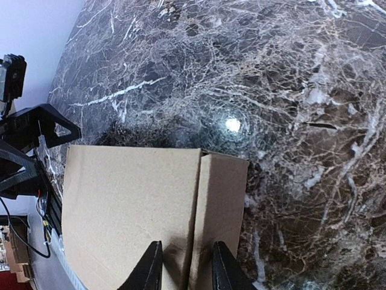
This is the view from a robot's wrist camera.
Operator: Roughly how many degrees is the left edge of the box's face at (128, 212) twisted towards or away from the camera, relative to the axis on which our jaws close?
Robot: 38 degrees away
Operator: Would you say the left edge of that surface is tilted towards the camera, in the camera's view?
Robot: No
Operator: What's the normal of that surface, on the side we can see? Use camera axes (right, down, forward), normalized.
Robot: (-0.61, -0.15, -0.78)
